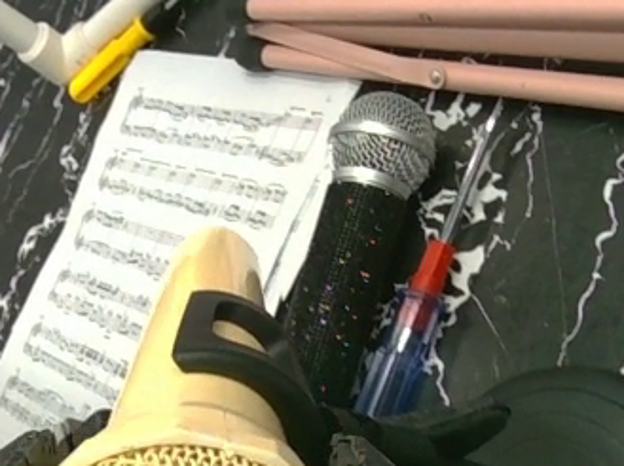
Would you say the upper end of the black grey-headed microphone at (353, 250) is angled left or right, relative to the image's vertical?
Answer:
Right
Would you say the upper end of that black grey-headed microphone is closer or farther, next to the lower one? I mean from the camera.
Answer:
Farther
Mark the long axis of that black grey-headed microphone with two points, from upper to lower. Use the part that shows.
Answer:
(394, 93) and (313, 399)
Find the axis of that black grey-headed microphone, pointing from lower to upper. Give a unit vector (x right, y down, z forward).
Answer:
[0.25, -0.95, 0.20]
